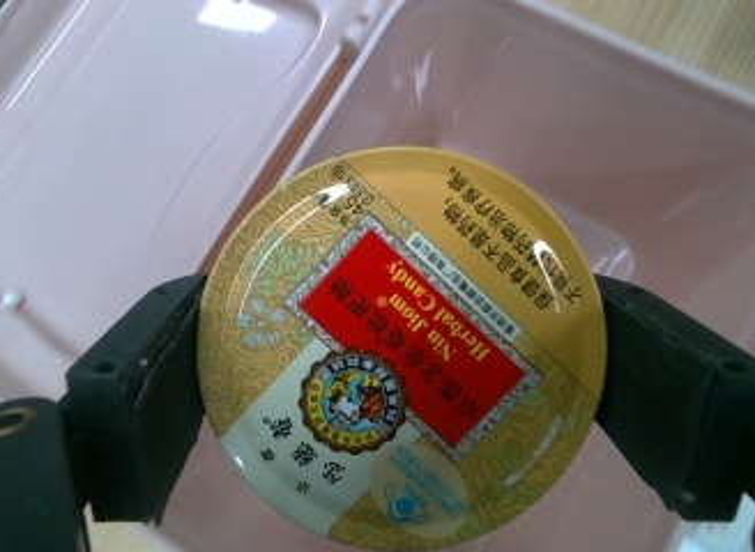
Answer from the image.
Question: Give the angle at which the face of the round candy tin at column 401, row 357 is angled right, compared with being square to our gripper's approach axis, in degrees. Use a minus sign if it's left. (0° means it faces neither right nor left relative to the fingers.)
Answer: -1

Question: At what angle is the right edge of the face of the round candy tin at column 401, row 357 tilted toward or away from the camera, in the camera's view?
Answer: away from the camera by 5°

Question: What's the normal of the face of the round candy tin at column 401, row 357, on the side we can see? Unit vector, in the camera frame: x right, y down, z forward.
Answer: [0.05, 0.03, -1.00]

